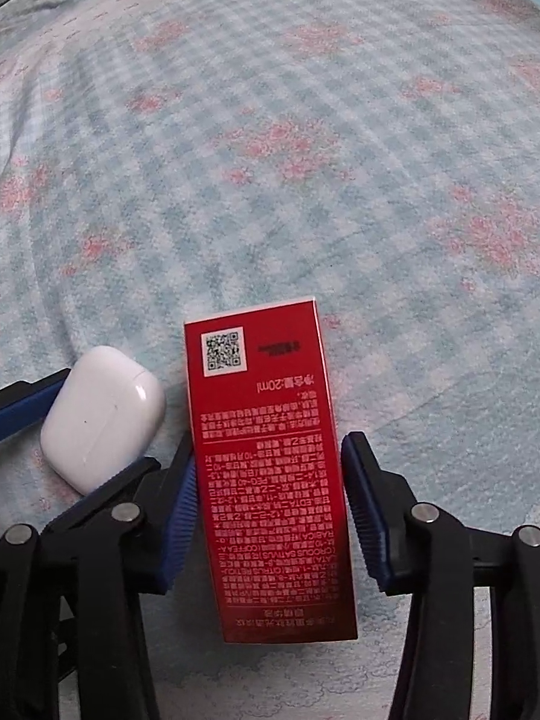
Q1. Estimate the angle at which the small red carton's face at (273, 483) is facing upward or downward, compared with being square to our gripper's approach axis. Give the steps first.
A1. Normal (right, down, forward): x=-0.21, y=-0.18, z=-0.96
Fingers: x=0.00, y=-0.29, z=0.96
Result: 27° upward.

